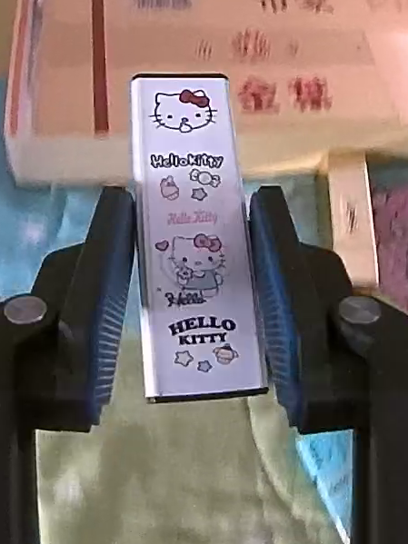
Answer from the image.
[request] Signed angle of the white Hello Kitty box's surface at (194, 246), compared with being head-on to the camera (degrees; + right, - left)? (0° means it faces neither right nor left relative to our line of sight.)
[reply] 6
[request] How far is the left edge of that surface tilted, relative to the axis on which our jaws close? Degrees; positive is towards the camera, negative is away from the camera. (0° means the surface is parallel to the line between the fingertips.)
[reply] 5
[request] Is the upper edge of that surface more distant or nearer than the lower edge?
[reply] more distant
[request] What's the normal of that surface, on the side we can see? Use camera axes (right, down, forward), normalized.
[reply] x=0.12, y=-0.25, z=-0.96
